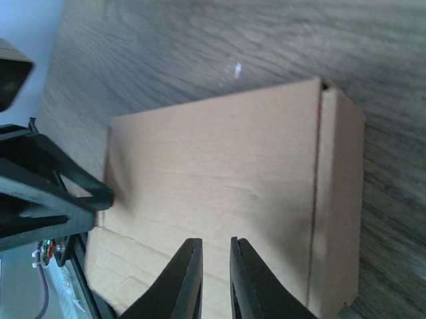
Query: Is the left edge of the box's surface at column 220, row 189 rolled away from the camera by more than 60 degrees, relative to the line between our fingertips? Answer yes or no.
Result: no
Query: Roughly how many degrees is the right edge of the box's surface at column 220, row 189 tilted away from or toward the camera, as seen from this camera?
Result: 41 degrees toward
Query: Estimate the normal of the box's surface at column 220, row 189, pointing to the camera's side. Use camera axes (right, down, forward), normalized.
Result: x=-0.68, y=-0.08, z=-0.73
